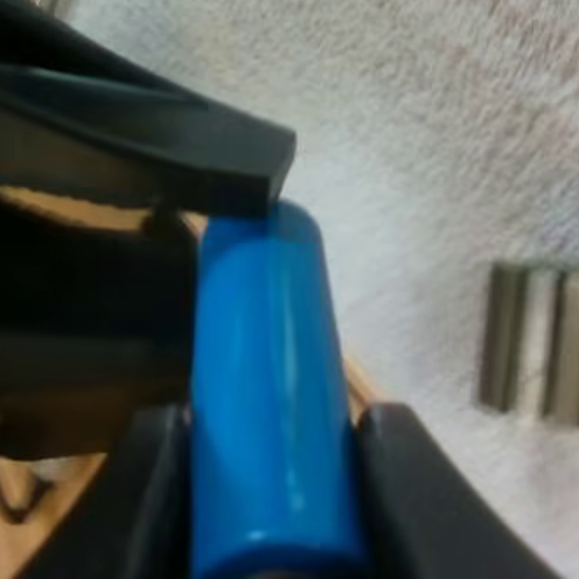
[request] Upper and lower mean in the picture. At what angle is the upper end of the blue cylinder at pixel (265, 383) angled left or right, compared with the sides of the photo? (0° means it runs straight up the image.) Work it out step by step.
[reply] Ends: upper (259, 204); lower (271, 577)
Result: Left by 2 degrees.
